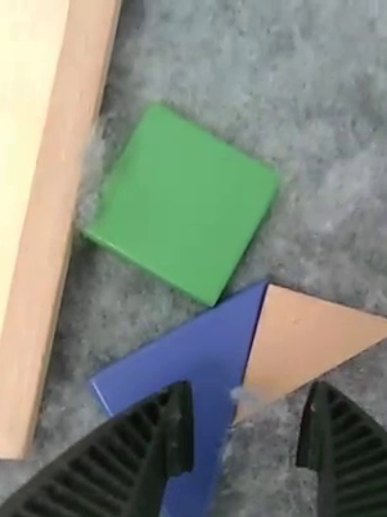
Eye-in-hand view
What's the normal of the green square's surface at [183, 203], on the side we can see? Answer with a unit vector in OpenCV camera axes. x=0.09, y=-0.11, z=-0.99
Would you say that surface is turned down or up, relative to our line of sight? Up.
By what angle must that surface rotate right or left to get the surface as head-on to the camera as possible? Turn it left by 4°.
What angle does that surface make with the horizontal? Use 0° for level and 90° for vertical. 1°.
